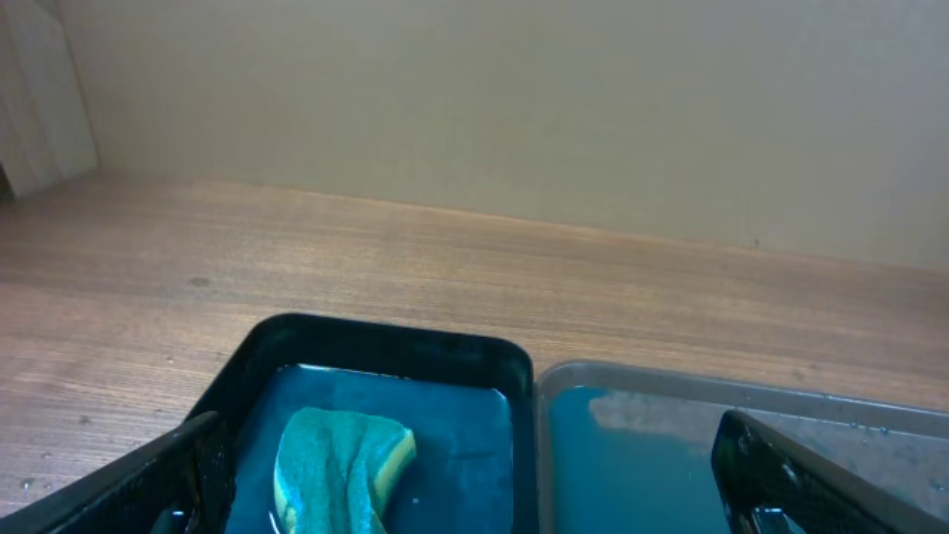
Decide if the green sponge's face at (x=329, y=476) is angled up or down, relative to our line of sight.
Up.
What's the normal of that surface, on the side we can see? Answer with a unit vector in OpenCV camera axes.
(0.11, -0.83, -0.55)
